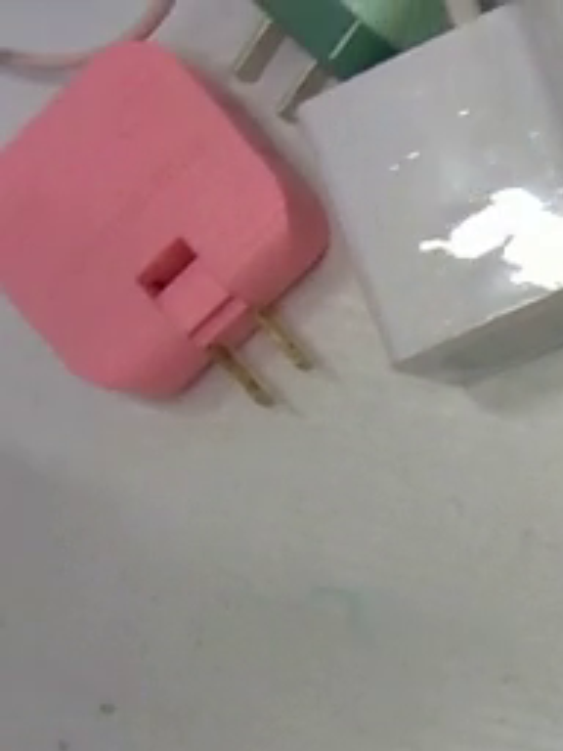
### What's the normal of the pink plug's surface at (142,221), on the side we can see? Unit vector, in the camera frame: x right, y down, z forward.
[-0.54, -0.12, -0.83]

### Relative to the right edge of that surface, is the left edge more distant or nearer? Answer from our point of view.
More distant.

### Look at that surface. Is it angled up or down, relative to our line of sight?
Up.

